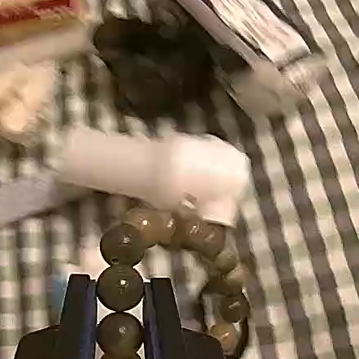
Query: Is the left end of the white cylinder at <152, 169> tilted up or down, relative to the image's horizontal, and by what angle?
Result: Up by 9 degrees.
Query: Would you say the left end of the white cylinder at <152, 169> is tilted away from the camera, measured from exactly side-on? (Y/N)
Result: Y
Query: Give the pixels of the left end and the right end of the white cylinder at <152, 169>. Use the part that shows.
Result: <56, 153> and <247, 184>
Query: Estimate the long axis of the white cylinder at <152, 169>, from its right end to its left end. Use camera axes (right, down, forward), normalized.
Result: [-0.97, -0.16, 0.18]
